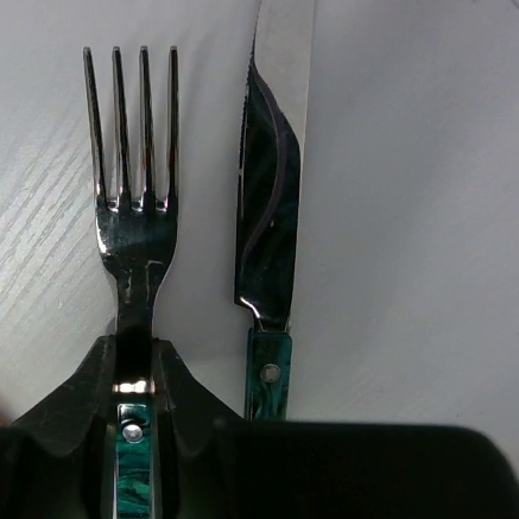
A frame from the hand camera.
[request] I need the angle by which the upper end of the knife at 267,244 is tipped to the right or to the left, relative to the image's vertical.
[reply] 1 deg to the left
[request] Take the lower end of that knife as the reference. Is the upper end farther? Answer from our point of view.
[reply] No
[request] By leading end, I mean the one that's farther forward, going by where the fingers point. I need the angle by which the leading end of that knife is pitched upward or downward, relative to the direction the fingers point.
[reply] 56 deg upward
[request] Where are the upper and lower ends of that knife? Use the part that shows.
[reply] 263,60 and 269,419
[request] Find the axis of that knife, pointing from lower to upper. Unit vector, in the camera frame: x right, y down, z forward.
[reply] (-0.02, -0.97, -0.22)
